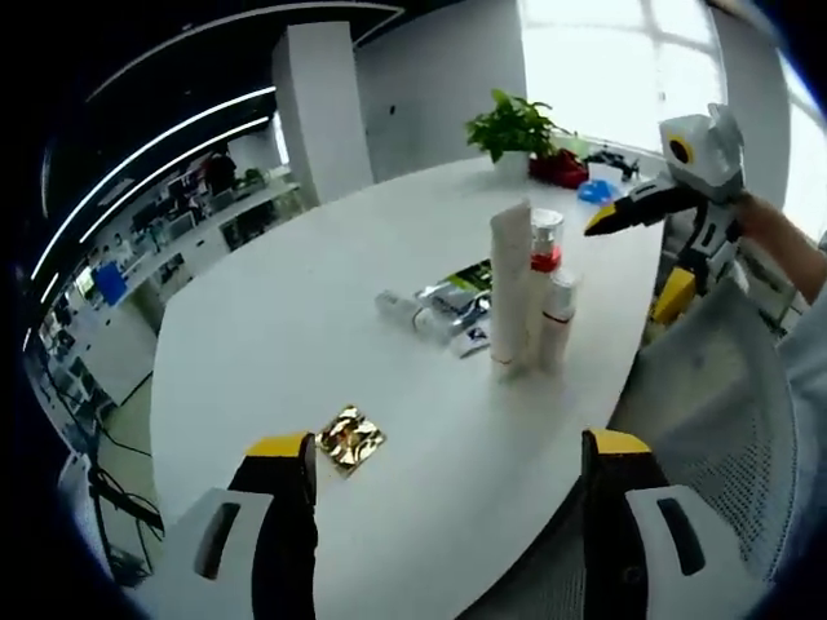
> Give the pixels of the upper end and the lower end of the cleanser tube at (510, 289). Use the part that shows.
(510, 200) and (505, 378)
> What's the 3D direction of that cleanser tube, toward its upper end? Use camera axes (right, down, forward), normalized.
(-0.18, -0.78, -0.60)
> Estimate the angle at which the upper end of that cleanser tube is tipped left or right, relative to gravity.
Left by 1 deg.
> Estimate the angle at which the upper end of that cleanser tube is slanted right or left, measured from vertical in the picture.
Right by 2 deg.
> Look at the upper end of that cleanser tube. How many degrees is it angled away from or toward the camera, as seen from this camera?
Toward the camera by 38 deg.
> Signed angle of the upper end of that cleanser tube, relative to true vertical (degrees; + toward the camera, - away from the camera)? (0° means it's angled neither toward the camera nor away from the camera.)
-1
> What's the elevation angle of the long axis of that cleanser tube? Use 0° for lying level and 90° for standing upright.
88 deg.
